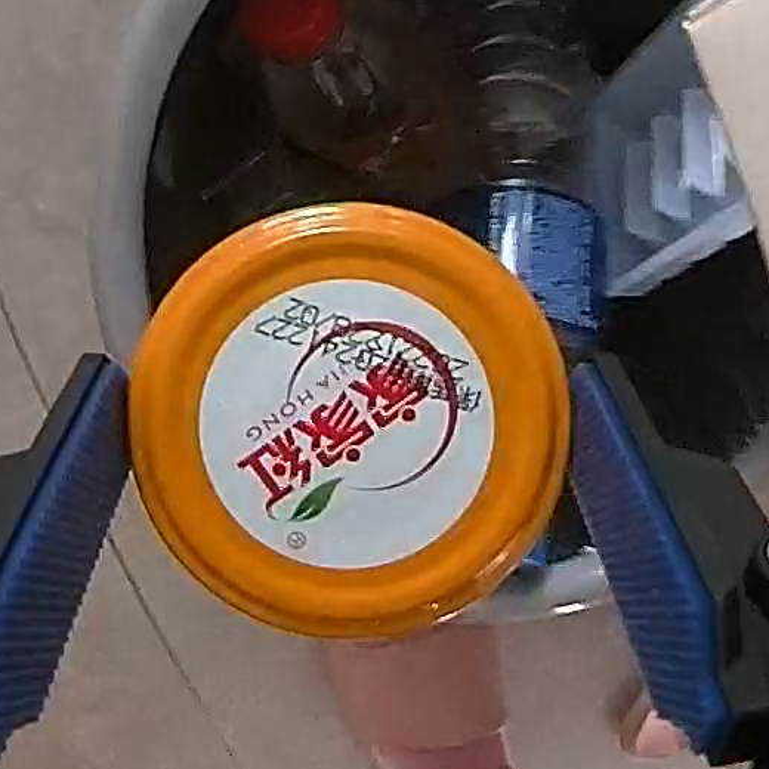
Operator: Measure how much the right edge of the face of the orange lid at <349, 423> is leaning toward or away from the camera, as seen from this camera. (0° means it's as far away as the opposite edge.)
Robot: 2 degrees away from the camera
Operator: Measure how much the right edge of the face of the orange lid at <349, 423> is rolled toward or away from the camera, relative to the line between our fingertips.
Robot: 1 degree away from the camera
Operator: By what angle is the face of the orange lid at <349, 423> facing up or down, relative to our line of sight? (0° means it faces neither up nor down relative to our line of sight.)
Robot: 5 degrees down
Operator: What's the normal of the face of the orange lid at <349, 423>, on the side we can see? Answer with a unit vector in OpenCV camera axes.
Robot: [0.07, 0.04, -1.00]
